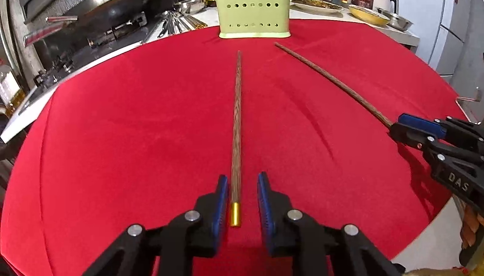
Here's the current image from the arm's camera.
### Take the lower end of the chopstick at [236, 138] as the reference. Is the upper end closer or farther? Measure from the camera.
farther

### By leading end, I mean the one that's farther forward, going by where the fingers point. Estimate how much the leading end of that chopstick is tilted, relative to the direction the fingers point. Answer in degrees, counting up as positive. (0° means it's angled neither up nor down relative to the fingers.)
34

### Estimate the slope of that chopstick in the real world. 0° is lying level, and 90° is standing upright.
0°

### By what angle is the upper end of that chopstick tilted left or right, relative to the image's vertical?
right by 1°

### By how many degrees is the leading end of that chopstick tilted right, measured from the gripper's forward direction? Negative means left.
0

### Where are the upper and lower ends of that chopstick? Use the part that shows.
[239, 50] and [234, 226]

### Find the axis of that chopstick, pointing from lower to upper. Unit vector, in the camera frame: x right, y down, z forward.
x=0.00, y=-0.77, z=0.64

